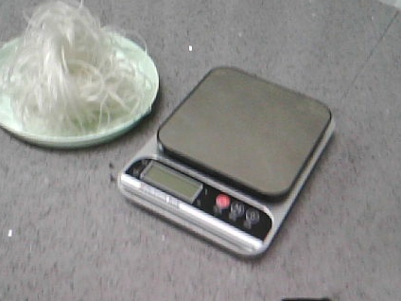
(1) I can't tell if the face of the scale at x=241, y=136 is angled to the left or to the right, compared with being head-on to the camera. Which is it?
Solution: to the right
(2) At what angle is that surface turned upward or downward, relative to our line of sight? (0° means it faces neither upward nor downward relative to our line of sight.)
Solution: 45° upward
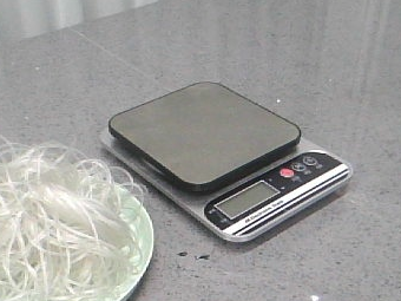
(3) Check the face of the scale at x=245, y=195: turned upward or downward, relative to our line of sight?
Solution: upward
